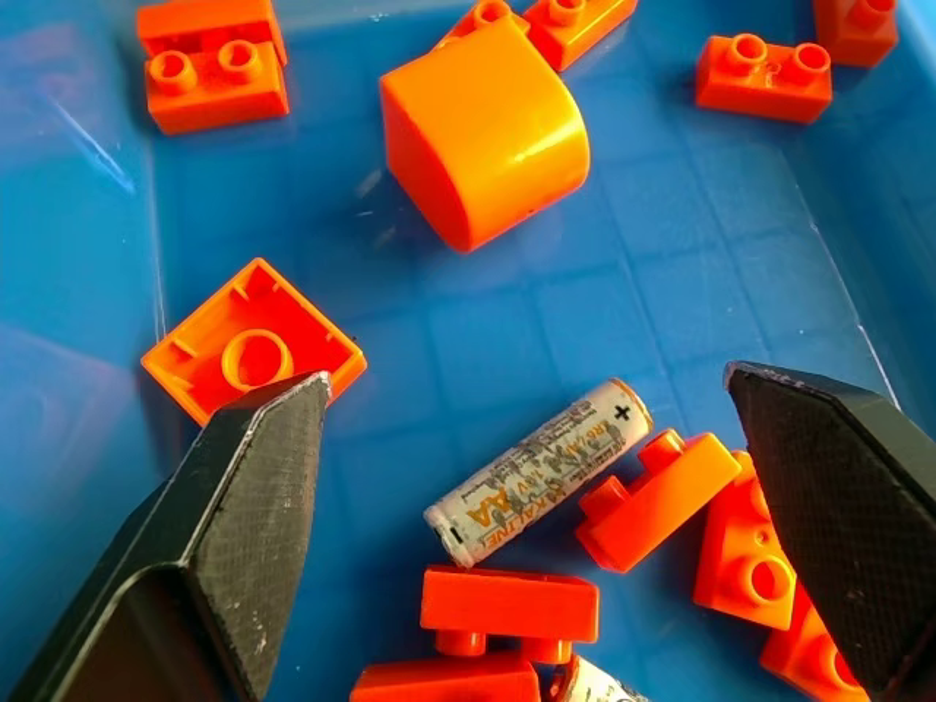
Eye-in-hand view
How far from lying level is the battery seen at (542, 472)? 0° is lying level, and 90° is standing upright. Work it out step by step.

Ends: right (641, 400); left (442, 544)
Axis, left to right (right, down, forward): x=0.82, y=-0.54, z=0.19
Up: x=0.06, y=-0.29, z=-0.96
Result: 1 degree

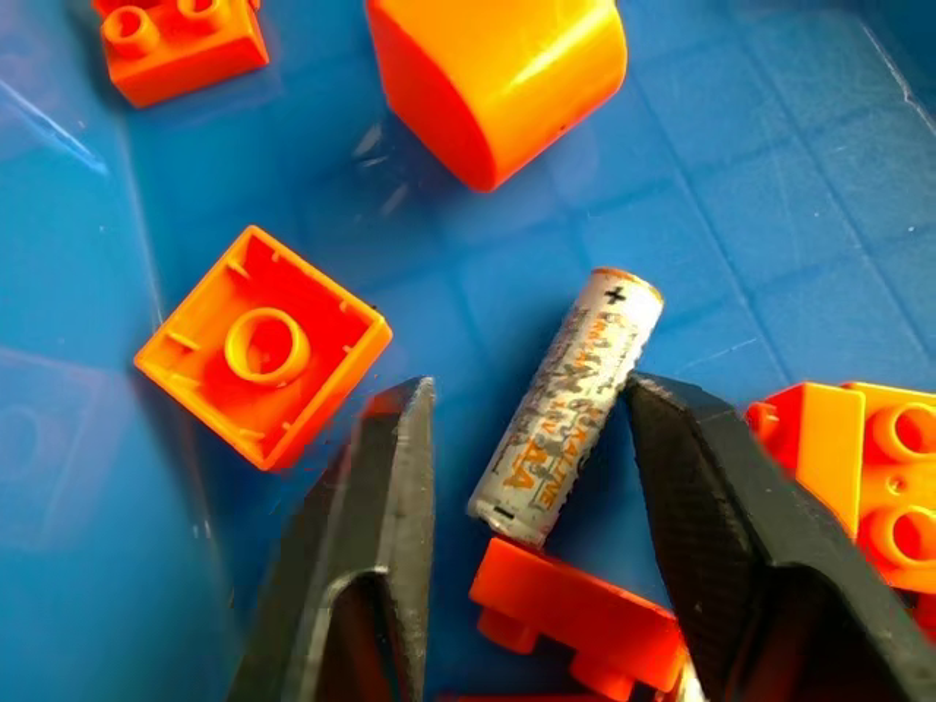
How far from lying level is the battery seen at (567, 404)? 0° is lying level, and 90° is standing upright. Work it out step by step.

Ends: lower (503, 535); upper (631, 274)
Axis, upper to lower (right, down, forward): x=-0.46, y=0.86, z=-0.20
Up: x=-0.03, y=-0.25, z=-0.97
Result: 0 degrees

